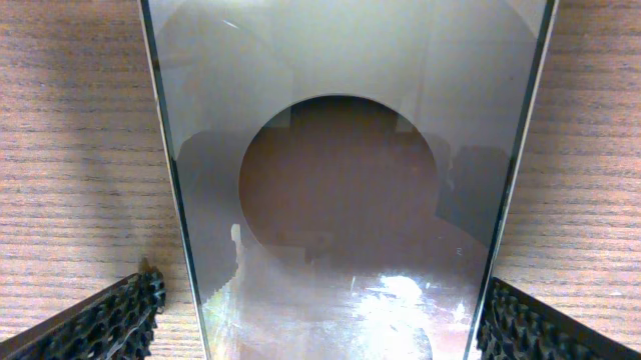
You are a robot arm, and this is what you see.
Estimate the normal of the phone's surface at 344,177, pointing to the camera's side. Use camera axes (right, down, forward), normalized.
[-0.03, 0.35, -0.94]
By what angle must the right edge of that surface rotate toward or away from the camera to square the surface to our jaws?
Turn it away from the camera by 1 degree.
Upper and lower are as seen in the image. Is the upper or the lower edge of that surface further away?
The lower edge.
